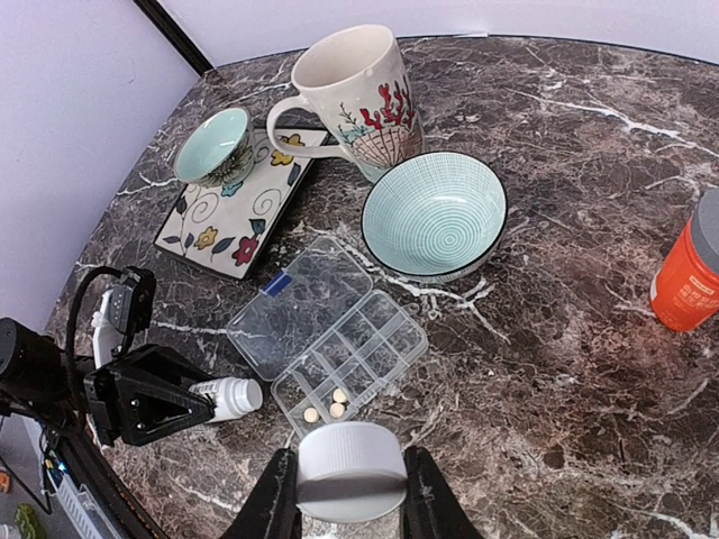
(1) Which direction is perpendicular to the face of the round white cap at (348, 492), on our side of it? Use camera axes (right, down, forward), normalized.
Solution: [0.11, 0.44, -0.89]
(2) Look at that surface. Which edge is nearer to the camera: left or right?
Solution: Left.
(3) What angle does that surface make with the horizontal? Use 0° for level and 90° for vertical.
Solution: 61°.
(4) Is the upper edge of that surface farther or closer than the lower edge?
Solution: Closer.
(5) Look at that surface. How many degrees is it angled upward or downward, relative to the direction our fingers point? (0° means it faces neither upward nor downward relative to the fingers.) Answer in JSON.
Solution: {"direction": "down", "degrees": 1}
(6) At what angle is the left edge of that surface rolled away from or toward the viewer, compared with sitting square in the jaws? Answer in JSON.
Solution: {"direction": "toward", "degrees": 5}
